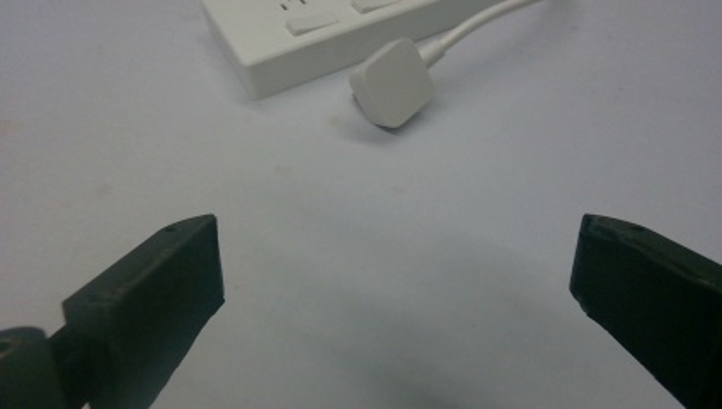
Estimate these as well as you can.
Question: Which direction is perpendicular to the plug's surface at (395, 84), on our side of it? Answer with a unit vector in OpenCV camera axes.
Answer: x=0.47, y=0.26, z=-0.84

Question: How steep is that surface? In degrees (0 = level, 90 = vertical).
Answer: 57°

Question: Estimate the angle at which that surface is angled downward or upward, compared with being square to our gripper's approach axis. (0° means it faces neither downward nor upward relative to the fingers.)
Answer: upward by 1°

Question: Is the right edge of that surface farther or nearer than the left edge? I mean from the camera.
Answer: farther

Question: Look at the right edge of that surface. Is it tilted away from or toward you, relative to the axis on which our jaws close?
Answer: away from me

